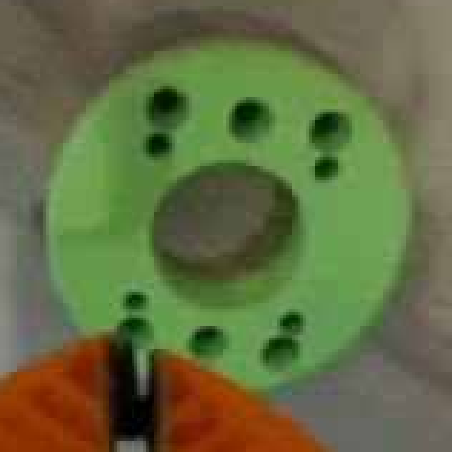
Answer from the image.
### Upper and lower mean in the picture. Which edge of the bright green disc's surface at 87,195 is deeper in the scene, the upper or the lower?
The lower edge

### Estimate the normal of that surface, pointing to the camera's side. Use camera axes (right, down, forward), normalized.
x=0.09, y=0.36, z=-0.93

